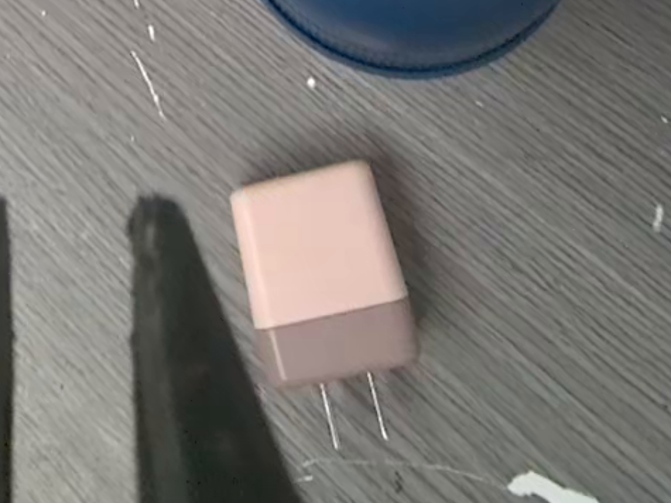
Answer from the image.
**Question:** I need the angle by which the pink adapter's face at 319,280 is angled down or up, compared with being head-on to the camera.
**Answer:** Down by 7°.

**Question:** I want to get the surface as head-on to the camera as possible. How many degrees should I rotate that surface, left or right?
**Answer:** Turn it right by 2°.

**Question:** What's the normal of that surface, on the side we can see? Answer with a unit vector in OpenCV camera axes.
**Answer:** (-0.02, 0.11, -0.99)

